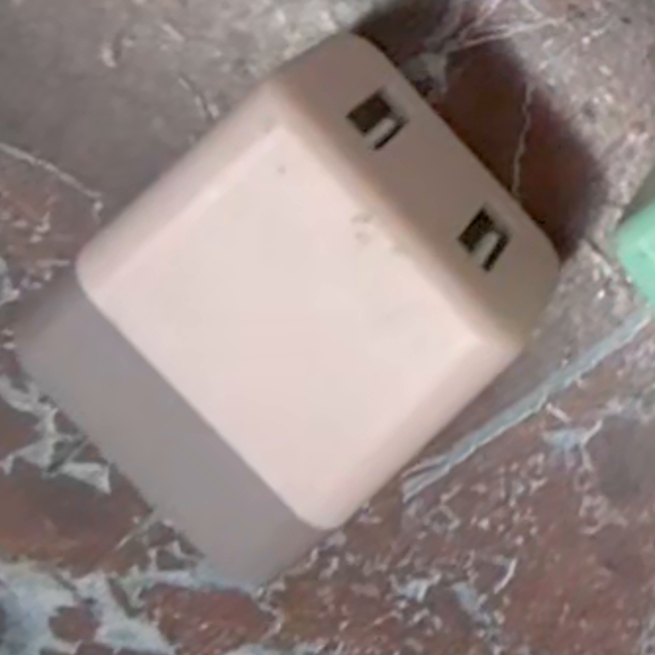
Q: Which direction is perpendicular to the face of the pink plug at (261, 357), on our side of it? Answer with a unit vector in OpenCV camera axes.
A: [-0.35, 0.40, -0.85]
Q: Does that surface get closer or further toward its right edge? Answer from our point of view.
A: Closer
